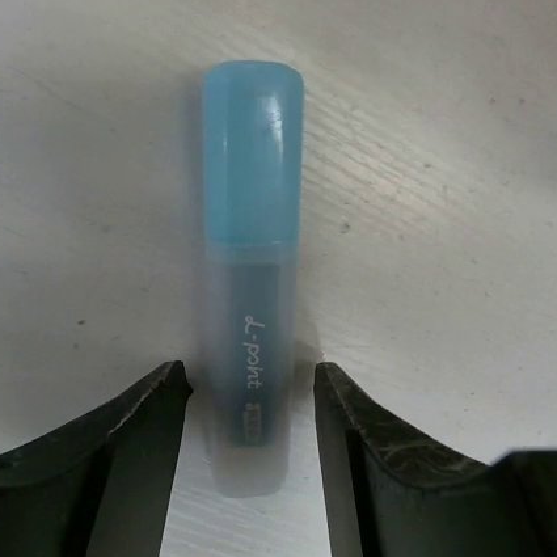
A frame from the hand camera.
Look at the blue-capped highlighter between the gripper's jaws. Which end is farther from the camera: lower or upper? The lower end
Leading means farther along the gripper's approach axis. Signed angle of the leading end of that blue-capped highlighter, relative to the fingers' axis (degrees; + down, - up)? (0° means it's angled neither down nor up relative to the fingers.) -62
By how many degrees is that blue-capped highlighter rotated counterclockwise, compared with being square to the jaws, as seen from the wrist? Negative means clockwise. -2
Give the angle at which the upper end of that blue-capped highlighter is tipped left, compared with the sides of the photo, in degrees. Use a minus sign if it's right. -1
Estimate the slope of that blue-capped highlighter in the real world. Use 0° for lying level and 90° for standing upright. 4°
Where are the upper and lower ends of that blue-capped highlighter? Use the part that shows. <255, 61> and <250, 496>
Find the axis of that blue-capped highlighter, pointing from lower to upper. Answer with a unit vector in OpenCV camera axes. (0.03, -0.95, -0.31)
